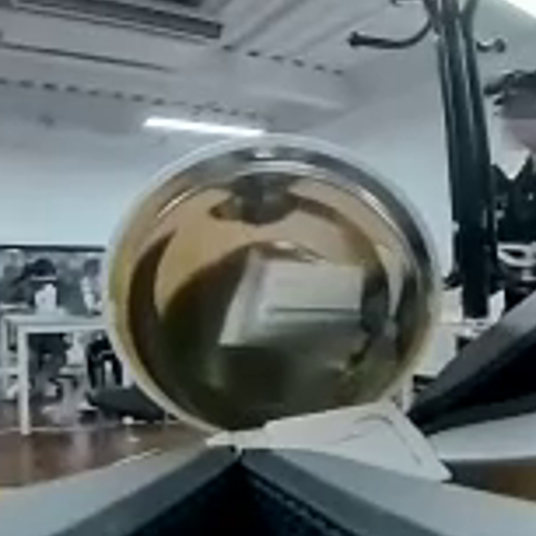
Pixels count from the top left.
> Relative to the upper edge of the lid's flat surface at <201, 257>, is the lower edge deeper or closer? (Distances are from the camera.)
deeper
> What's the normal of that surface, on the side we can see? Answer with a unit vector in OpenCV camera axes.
x=0.03, y=0.31, z=-0.95
